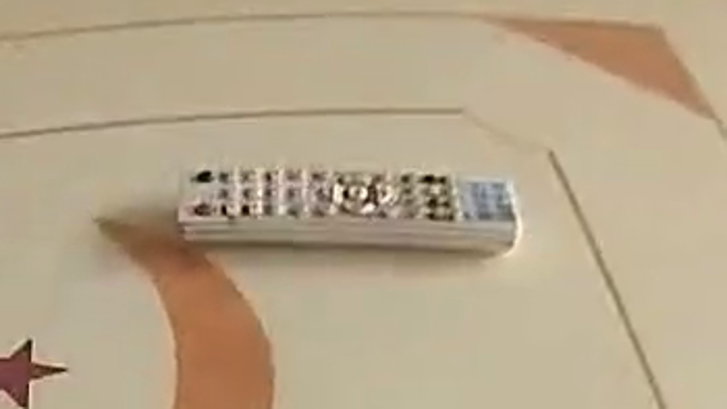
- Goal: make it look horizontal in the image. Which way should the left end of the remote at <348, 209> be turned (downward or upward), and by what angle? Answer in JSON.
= {"turn": "down", "degrees": 3}
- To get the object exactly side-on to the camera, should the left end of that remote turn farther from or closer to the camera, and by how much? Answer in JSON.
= {"turn": "farther", "degrees": 3}
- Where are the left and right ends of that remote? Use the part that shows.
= <175, 204> and <520, 221>
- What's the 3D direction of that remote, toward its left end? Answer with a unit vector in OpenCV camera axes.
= [-1.00, -0.04, -0.07]
